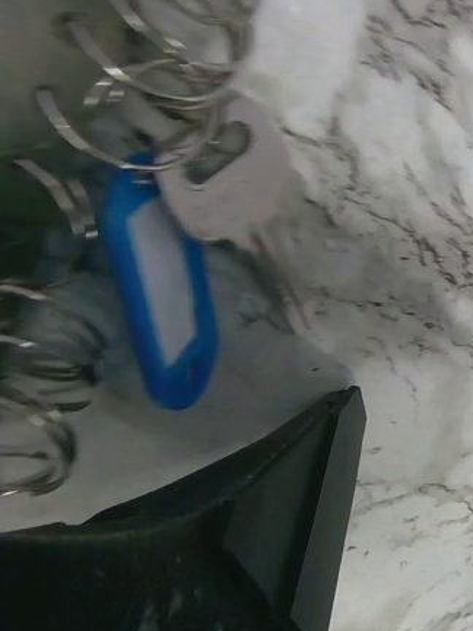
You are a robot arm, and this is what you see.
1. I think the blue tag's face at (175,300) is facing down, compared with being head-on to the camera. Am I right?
Yep
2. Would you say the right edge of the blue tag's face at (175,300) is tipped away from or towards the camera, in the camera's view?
Away
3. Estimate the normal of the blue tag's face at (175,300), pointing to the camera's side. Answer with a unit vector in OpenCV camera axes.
x=0.90, y=0.09, z=-0.42
